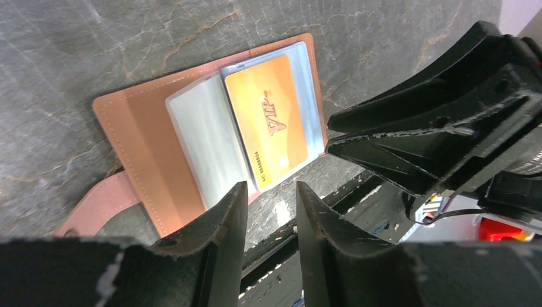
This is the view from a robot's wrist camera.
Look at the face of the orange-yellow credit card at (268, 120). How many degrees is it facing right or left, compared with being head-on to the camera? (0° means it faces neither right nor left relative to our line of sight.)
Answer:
37° right
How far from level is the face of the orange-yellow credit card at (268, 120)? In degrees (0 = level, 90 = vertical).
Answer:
2°
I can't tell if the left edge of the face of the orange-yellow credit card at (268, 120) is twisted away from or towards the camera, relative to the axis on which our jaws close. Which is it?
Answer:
towards the camera
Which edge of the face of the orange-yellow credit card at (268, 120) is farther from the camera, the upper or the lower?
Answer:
the lower edge
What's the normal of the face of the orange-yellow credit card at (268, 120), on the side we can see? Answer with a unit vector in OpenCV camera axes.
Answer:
[0.60, 0.22, -0.77]
